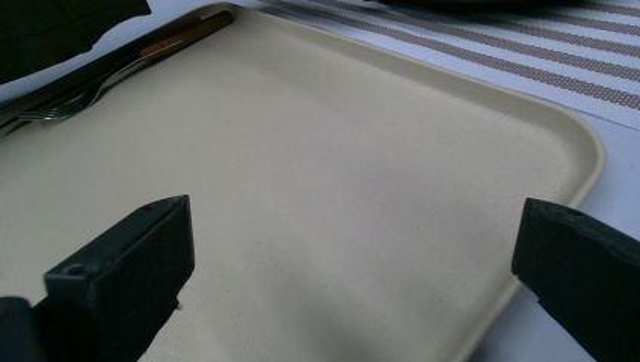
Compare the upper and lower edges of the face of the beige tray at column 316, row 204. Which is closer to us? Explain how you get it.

Normal (right, down, forward): (-0.21, -0.62, -0.76)
Result: lower

